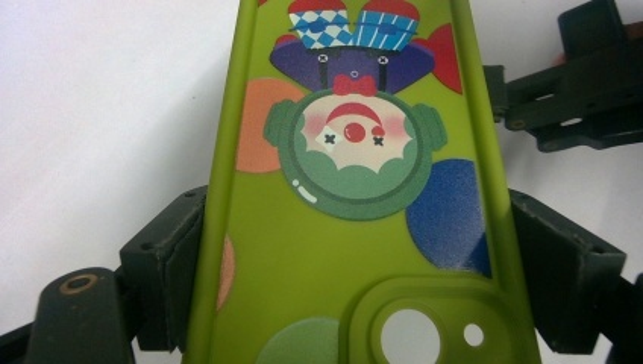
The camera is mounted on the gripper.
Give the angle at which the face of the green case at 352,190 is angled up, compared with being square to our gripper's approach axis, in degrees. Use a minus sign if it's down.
36

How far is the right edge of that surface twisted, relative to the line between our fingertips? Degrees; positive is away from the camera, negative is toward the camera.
-1

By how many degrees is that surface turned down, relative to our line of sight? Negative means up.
-17

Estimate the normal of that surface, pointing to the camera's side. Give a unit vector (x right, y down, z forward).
[-0.01, -0.31, -0.95]

